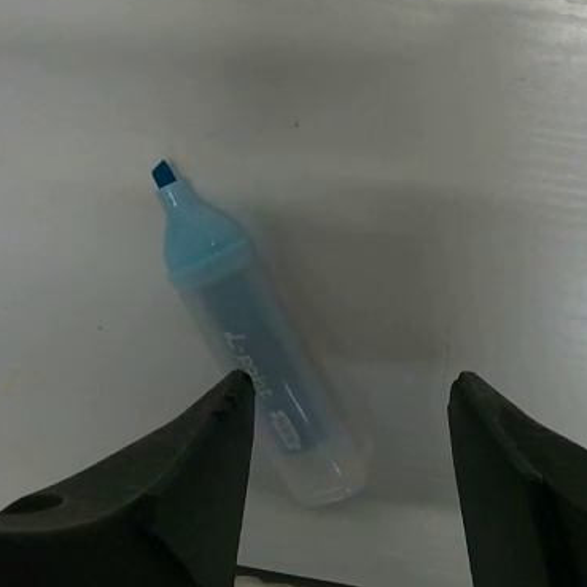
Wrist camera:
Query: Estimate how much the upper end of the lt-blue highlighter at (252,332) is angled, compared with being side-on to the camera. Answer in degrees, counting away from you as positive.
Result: -14
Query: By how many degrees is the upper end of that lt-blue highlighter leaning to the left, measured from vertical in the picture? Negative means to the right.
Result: 29
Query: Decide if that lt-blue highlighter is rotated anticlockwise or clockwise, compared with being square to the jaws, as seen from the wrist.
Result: Anticlockwise.
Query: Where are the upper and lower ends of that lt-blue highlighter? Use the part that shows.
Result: (159,163) and (344,499)
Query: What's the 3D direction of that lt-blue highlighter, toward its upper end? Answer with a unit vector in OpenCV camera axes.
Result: (-0.45, -0.87, -0.20)
